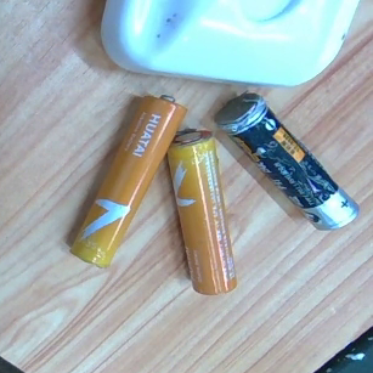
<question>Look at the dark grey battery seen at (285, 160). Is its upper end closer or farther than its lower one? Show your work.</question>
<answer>Ends: upper (230, 101); lower (345, 225)
Axis, lower to upper (right, down, forward): [-0.56, -0.65, -0.51]
Result: closer</answer>
